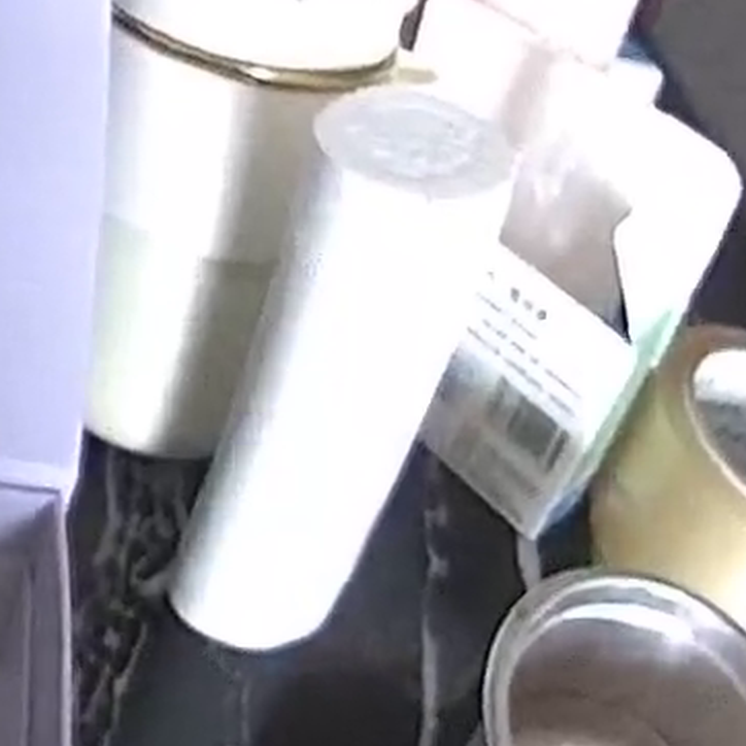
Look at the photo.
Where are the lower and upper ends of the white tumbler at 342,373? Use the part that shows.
220,641 and 439,96
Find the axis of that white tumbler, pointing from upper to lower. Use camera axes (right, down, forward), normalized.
(-0.34, 0.76, 0.56)
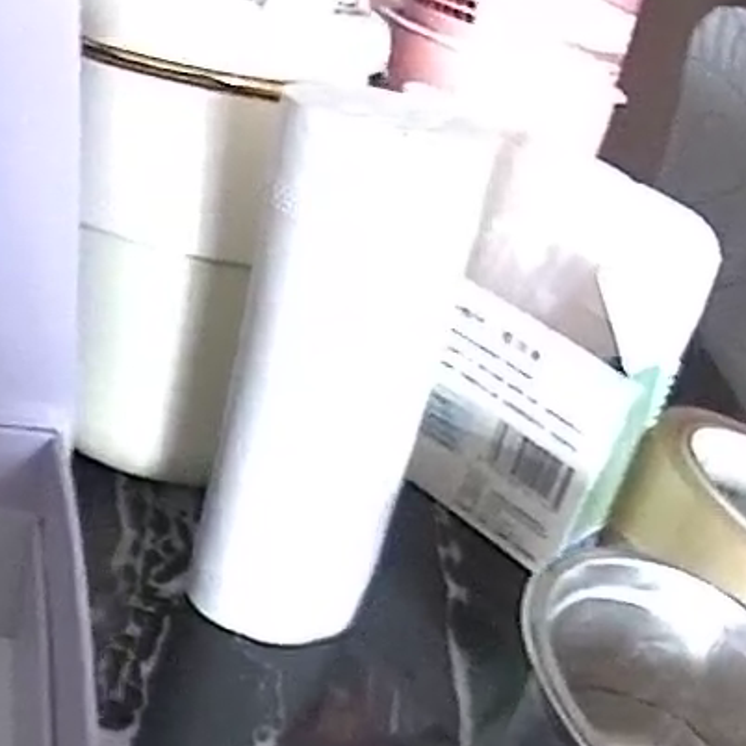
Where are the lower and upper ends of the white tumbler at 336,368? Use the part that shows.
258,644 and 395,90
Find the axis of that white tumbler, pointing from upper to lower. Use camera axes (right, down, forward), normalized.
(-0.27, 0.88, 0.39)
